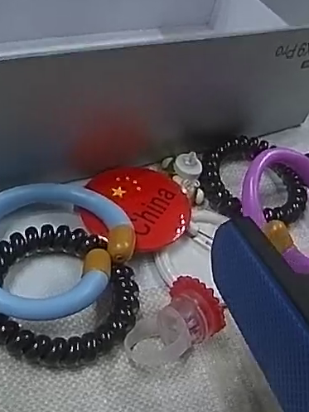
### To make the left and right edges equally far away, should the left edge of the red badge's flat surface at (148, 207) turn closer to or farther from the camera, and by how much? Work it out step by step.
Normal (right, down, forward): x=0.15, y=-0.67, z=-0.73
Result: Turn it farther from the camera by 11°

